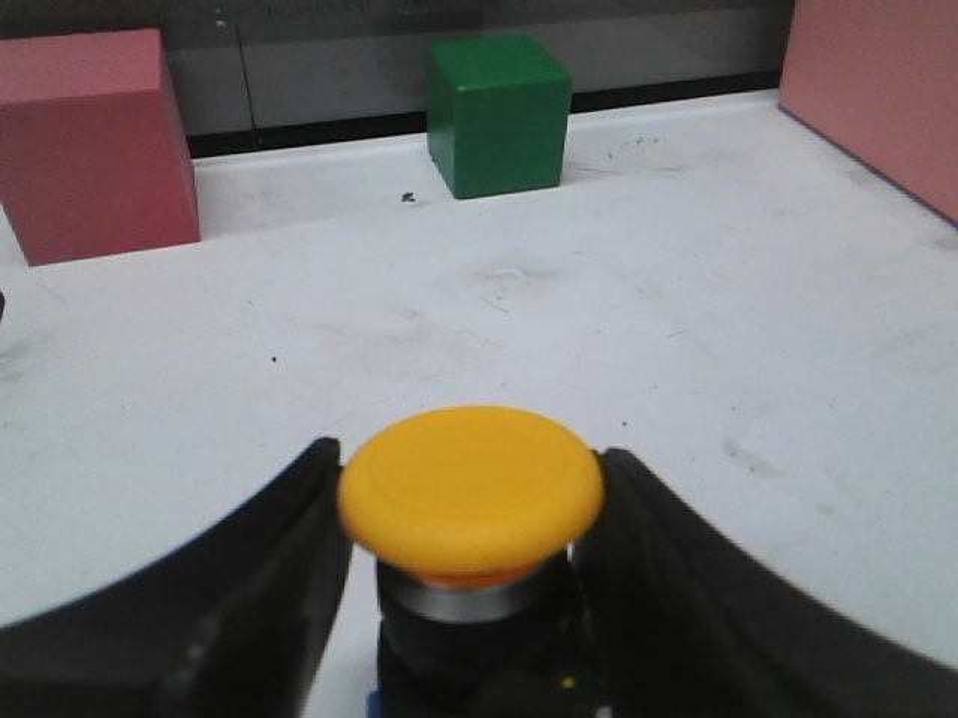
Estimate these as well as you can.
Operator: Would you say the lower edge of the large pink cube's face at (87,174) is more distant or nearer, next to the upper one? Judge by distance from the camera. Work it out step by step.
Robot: Normal (right, down, forward): [0.29, 0.67, -0.68]
Result: More distant
